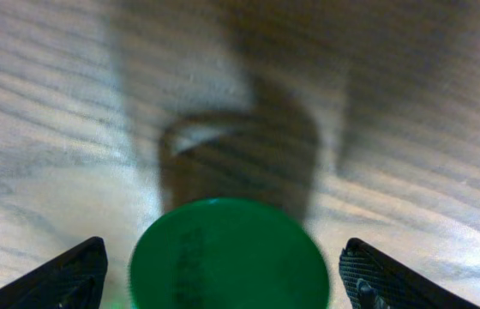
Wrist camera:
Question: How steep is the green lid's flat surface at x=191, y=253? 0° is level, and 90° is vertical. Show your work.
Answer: Normal (right, down, forward): (-0.05, -0.42, -0.91)
Up: (0.01, 0.47, -0.88)
Result: 53 degrees

